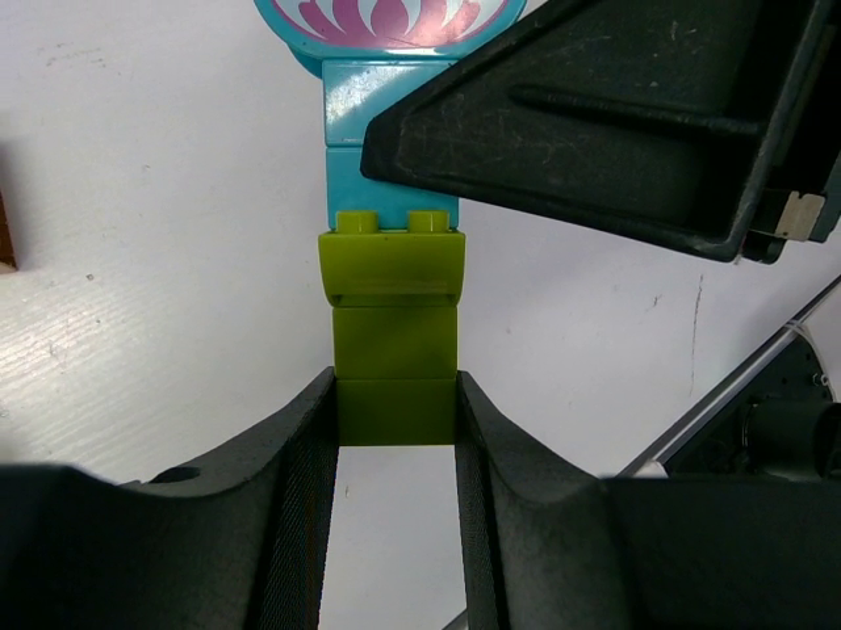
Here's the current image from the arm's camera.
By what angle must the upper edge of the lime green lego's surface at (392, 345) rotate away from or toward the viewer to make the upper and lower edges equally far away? turn it 20 deg away from the viewer
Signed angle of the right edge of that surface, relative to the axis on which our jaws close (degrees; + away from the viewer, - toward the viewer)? 4
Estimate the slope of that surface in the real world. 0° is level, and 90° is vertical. 27 deg
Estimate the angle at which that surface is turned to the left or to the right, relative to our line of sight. 1 deg right
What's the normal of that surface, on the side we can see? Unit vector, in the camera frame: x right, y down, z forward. (0.06, 0.28, -0.96)
